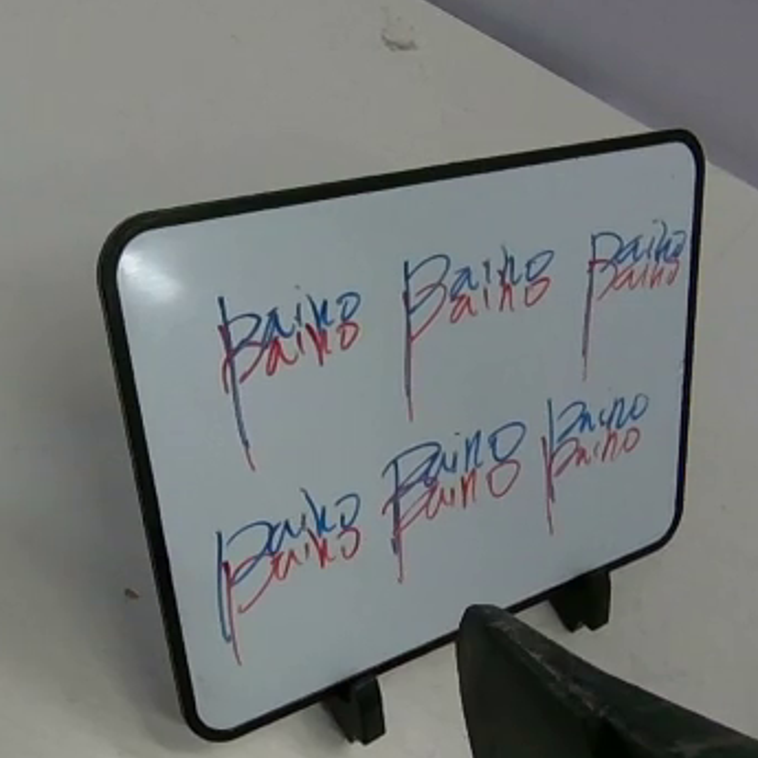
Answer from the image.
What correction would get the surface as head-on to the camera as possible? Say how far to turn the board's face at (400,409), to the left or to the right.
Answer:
Turn it left by 38 degrees.
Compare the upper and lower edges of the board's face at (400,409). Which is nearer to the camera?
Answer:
Upper.
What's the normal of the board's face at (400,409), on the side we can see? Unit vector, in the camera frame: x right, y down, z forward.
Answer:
[0.59, 0.16, -0.79]
